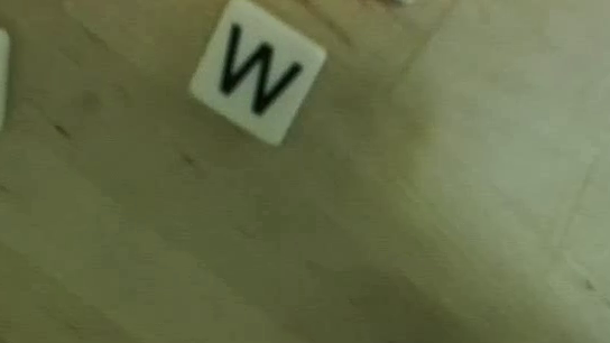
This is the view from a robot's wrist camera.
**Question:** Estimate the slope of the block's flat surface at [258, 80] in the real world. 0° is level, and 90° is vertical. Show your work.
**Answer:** Normal (right, down, forward): (-0.14, 0.19, -0.97)
Up: (-0.16, 0.19, -0.97)
Result: 1 deg

